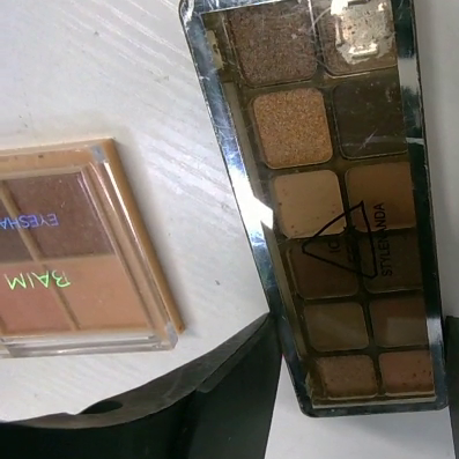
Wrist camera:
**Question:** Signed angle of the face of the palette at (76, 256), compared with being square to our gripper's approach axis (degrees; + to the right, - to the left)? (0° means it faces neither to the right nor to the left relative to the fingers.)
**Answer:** -1

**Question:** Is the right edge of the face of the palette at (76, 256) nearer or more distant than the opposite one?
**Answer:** Nearer

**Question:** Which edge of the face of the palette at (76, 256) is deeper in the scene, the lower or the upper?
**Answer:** The lower edge

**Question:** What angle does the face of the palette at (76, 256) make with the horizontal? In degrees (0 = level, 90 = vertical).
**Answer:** 1 deg

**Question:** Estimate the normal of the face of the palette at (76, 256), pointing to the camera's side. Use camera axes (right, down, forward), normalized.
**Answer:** [-0.30, 0.43, -0.85]

